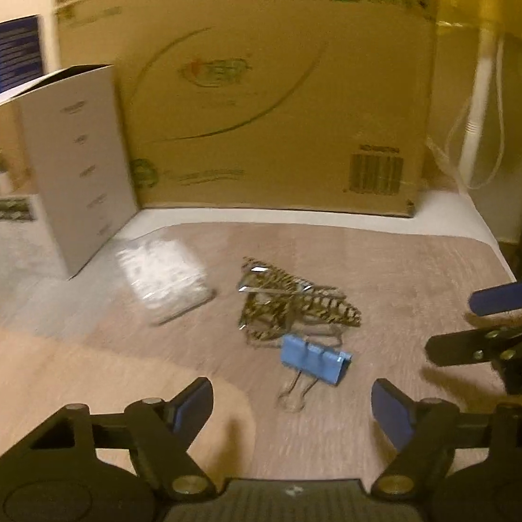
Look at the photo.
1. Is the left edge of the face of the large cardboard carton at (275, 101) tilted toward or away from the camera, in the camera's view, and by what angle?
8° away
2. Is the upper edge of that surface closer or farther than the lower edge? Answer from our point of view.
closer
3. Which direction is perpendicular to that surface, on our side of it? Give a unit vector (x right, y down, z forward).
x=-0.17, y=0.59, z=-0.79
